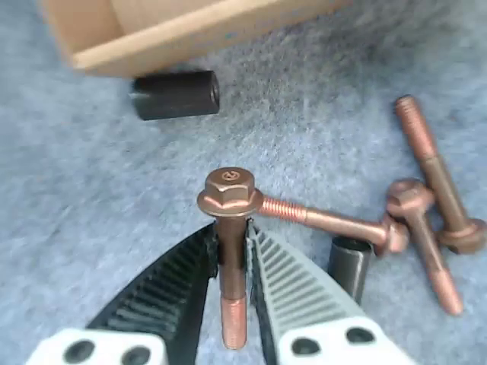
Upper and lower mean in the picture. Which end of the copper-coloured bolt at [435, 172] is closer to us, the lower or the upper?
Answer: Upper.
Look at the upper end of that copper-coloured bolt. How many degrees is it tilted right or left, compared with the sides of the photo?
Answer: 25° left.
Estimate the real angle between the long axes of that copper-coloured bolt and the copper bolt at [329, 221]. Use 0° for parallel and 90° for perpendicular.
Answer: 49°.
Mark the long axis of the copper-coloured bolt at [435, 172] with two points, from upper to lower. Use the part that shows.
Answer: [400, 97] and [473, 252]
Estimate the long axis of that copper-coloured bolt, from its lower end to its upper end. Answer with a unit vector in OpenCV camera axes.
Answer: x=-0.47, y=-0.88, z=-0.11
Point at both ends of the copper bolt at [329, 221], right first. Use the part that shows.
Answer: [407, 242] and [260, 203]
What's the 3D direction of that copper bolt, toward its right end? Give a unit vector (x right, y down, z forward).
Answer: x=0.96, y=0.25, z=-0.11
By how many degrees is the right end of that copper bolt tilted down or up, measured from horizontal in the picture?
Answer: 15° down.
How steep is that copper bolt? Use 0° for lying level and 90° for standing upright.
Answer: 5°.
